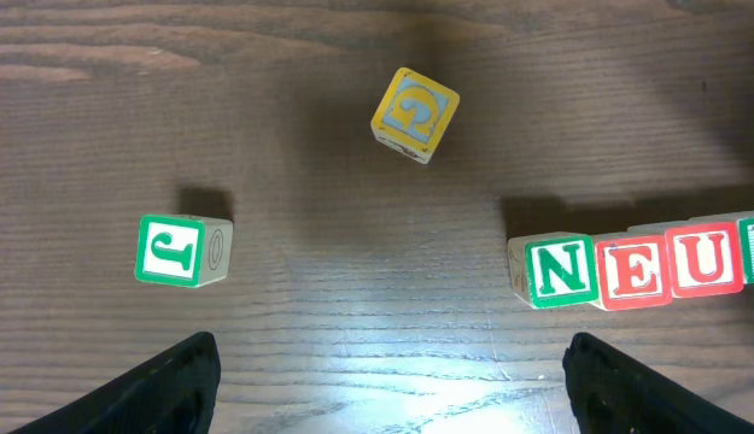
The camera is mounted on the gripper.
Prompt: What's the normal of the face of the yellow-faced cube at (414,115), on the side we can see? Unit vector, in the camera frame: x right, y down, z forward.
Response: x=-0.07, y=-0.01, z=-1.00

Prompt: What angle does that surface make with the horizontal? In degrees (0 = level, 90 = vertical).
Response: 0 deg

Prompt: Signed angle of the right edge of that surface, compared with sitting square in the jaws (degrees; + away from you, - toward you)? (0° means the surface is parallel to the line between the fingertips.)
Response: -2

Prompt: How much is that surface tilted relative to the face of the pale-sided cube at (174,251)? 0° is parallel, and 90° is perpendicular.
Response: 1 deg

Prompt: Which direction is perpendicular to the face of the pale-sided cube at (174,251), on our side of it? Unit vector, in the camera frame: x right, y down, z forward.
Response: x=-0.05, y=0.00, z=-1.00

